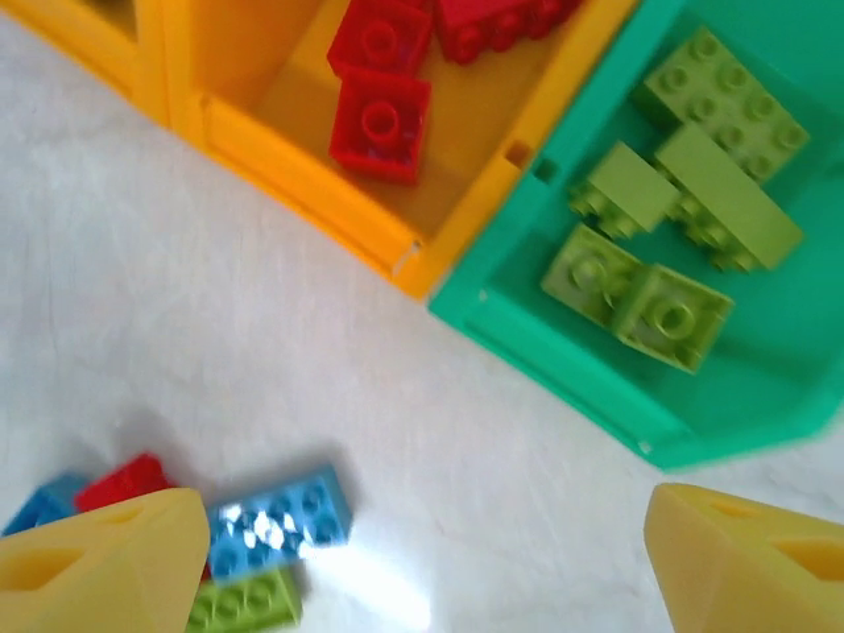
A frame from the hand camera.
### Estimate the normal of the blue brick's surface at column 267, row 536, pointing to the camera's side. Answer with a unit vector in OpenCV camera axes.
[-0.02, 0.05, -1.00]

